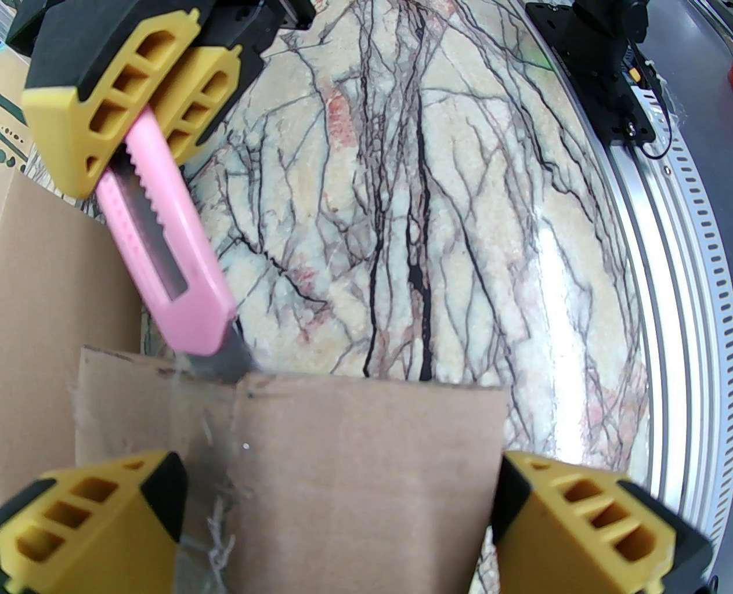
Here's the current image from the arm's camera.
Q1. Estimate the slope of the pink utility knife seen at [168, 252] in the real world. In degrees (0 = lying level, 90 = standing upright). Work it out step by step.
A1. Ends: lower [229, 385]; upper [122, 117]
Axis, upper to lower (right, down, forward): (0.46, 0.89, 0.01)
Up: (-0.14, -0.21, -0.97)
Result: 15°

